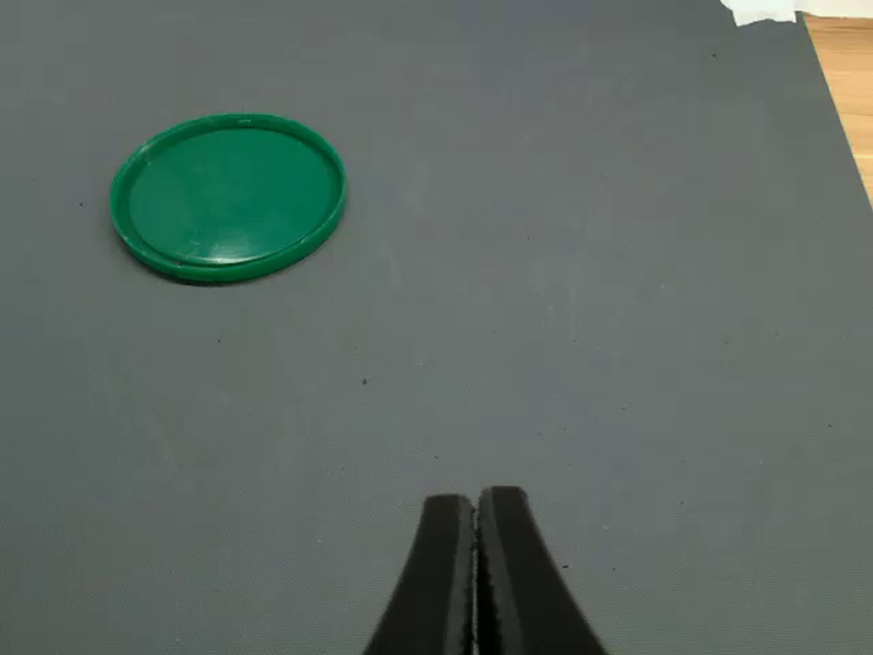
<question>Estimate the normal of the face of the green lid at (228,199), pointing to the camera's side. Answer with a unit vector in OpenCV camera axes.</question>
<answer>[0.00, -0.62, -0.78]</answer>
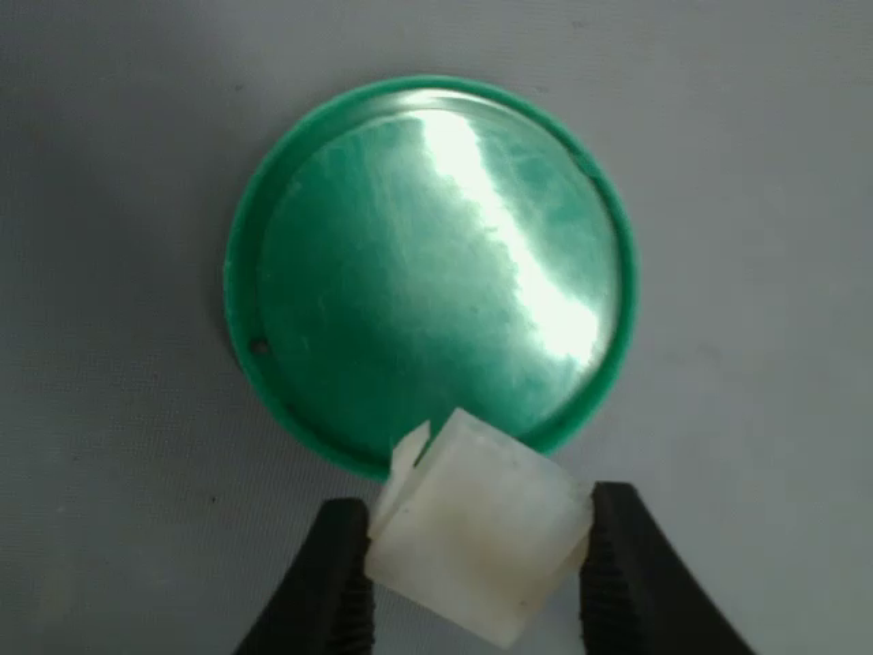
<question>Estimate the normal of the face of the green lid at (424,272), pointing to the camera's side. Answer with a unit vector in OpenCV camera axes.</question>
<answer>[0.07, 0.20, -0.98]</answer>
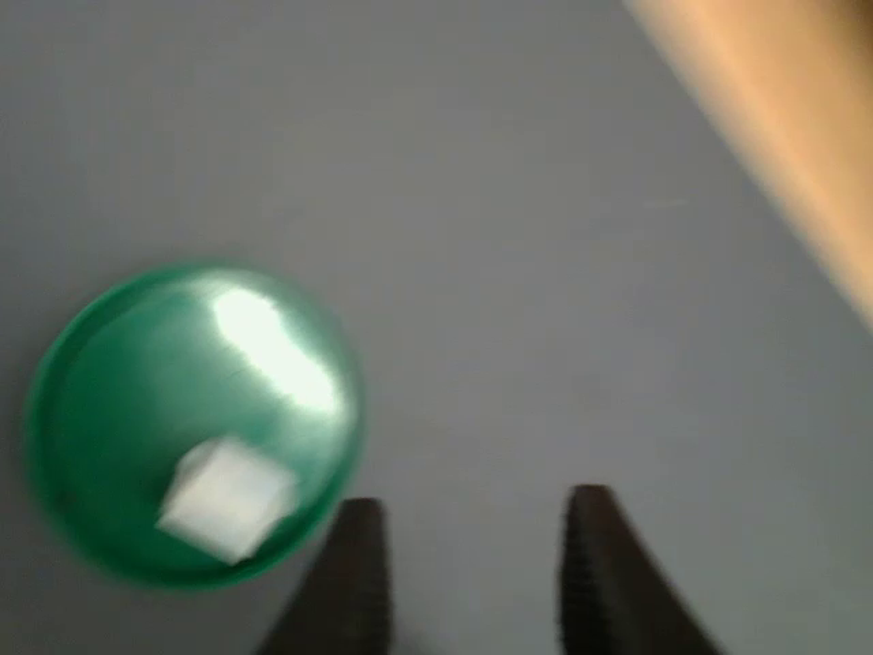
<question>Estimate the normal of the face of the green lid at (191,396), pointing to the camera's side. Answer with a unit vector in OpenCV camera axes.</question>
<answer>[0.25, 0.04, -0.97]</answer>
